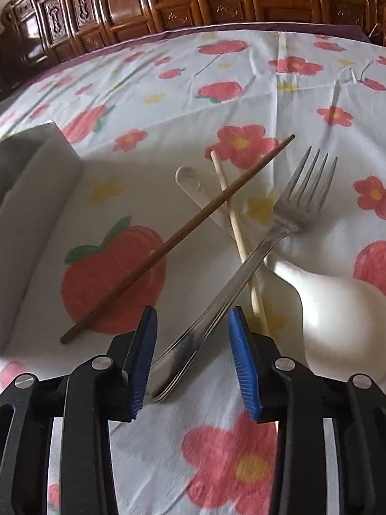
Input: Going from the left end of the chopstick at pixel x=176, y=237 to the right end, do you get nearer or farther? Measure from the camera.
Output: Farther
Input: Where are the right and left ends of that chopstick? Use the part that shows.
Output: x=295, y=135 and x=62, y=343
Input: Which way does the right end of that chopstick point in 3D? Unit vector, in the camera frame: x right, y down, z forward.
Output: (0.73, -0.67, 0.11)
